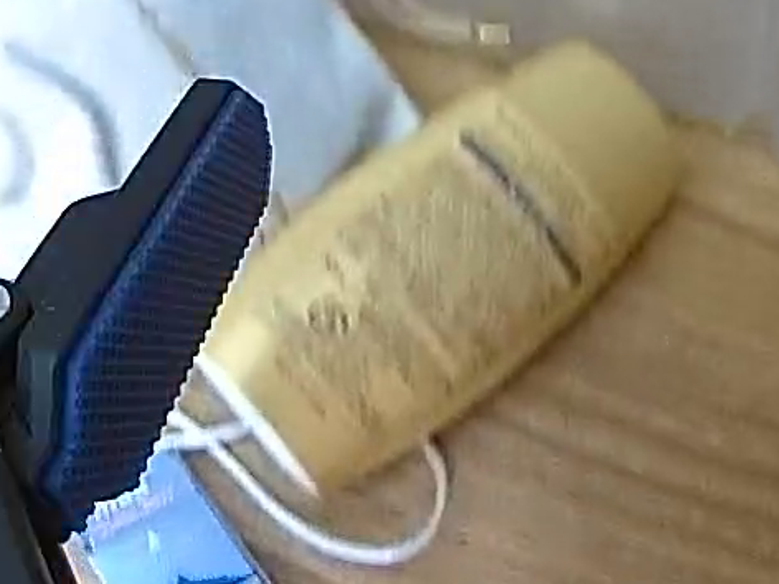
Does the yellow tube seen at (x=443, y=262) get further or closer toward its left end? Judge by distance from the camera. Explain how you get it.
Ends: left (x=244, y=431); right (x=637, y=84)
Axis, right to left (right, down, forward): [-0.72, 0.65, -0.25]
Result: Closer.

